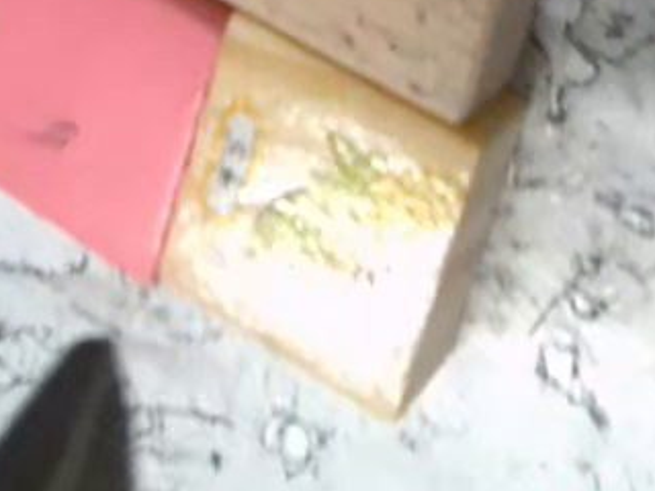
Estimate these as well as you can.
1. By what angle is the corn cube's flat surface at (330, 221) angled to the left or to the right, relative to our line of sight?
29° left
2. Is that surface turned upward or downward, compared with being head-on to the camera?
down
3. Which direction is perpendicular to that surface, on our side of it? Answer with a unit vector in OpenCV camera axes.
(-0.45, 0.37, -0.81)
